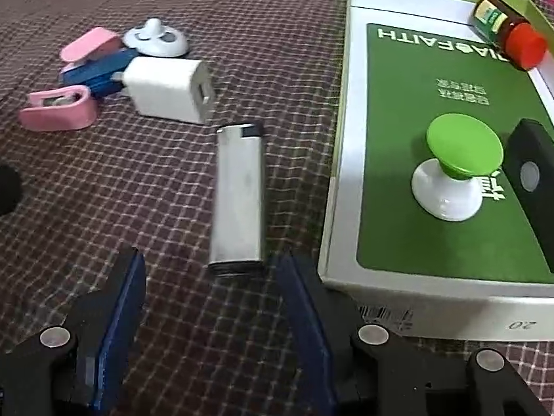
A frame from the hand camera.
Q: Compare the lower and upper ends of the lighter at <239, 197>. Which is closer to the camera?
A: Lower
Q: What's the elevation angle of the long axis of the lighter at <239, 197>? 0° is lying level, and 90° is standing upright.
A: 2 deg
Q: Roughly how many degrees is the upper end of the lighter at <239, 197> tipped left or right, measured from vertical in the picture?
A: 1 deg right
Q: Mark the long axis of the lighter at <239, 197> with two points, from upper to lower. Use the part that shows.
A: <241, 121> and <237, 274>
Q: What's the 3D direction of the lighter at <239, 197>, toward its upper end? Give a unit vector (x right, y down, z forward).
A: (-0.04, -0.81, 0.58)
